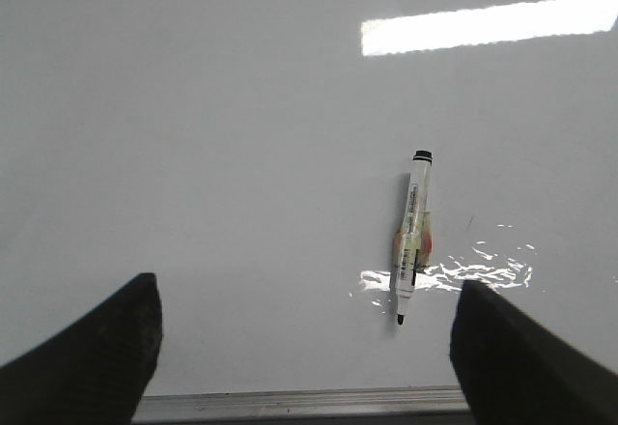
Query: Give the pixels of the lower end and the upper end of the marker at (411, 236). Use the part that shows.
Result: (399, 324) and (424, 150)
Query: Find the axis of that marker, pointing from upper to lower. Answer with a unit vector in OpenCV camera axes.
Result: x=-0.18, y=0.98, z=-0.06
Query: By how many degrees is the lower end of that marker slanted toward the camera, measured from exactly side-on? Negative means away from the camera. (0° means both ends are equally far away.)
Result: 3
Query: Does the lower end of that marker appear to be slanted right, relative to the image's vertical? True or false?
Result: false
